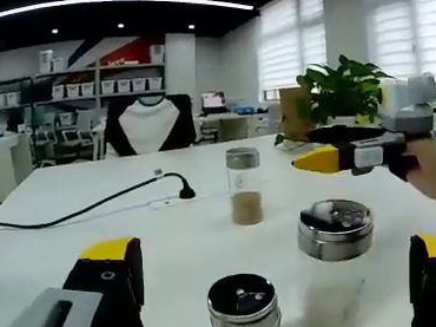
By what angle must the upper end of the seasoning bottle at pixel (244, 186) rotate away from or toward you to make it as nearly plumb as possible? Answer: 0 degrees
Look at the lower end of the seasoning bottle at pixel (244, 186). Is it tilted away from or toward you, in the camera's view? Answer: Away
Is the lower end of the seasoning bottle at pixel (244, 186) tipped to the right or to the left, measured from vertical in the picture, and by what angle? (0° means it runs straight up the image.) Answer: Right by 7 degrees
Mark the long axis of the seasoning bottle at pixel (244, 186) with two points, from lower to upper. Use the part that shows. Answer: (249, 224) and (240, 148)
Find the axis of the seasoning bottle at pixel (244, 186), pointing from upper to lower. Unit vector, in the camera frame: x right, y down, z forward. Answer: x=0.13, y=0.96, z=0.23
